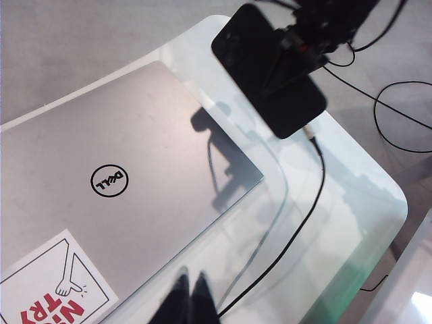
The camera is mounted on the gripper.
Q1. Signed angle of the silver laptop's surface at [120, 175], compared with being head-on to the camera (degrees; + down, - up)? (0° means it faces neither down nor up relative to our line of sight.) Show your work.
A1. Normal (right, down, forward): x=0.28, y=-0.41, z=-0.87
Result: -22

